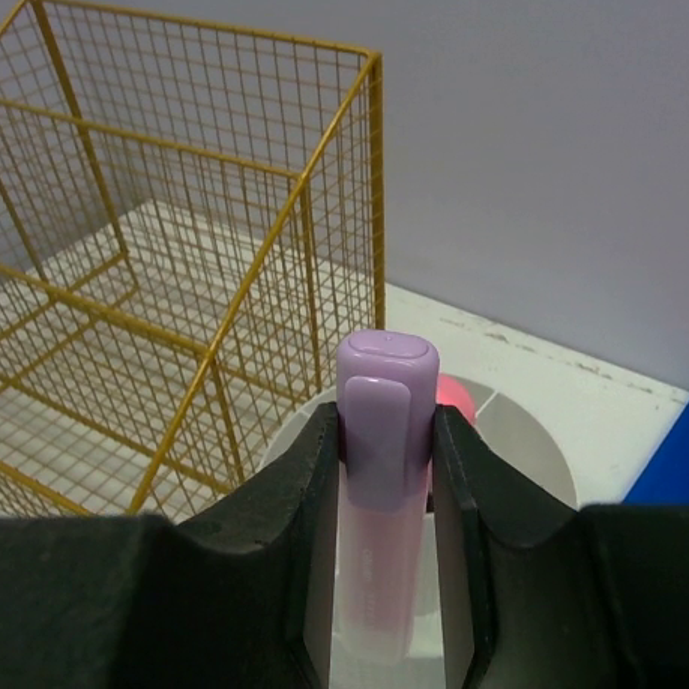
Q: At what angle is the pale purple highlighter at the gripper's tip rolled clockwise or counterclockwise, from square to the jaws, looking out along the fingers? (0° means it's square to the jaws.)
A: Clockwise by 4 degrees
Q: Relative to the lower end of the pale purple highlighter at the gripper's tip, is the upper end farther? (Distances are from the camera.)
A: No
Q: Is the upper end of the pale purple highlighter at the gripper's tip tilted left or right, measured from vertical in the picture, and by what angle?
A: Right by 4 degrees
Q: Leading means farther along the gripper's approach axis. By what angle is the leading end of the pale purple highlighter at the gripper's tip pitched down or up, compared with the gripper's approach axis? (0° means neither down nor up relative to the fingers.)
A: Up by 73 degrees
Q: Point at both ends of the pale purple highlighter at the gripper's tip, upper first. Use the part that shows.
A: 393,331 and 370,661
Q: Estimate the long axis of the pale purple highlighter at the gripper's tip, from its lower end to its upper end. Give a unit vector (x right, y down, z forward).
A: (0.02, -0.85, -0.53)
